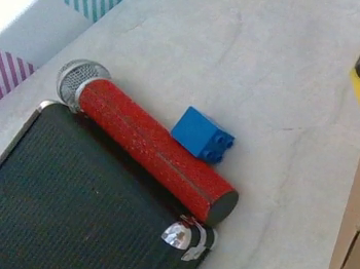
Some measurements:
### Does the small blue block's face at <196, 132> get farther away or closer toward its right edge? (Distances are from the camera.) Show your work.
Normal (right, down, forward): x=-0.55, y=-0.26, z=-0.80
Result: closer

